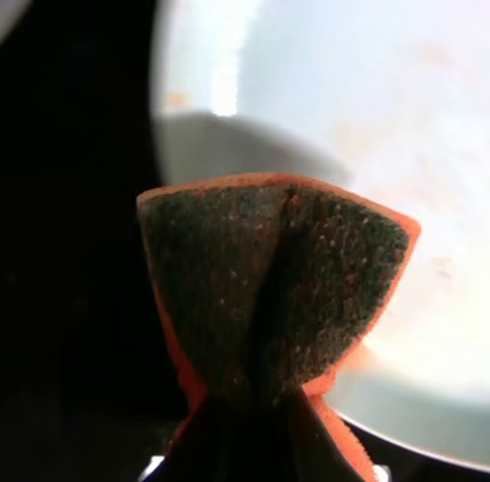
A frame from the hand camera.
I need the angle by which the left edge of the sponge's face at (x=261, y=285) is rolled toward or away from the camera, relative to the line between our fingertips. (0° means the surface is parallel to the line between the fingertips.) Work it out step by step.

Normal (right, down, forward): x=-0.05, y=-0.16, z=-0.99
Line between the fingertips: x=1.00, y=0.01, z=-0.02
Result: away from the camera by 2 degrees

